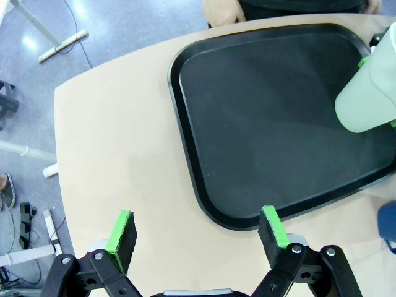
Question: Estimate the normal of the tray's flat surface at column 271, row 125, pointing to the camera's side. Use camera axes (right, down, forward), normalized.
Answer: [-0.09, -0.20, -0.98]

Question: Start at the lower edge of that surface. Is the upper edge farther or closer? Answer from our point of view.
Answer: farther

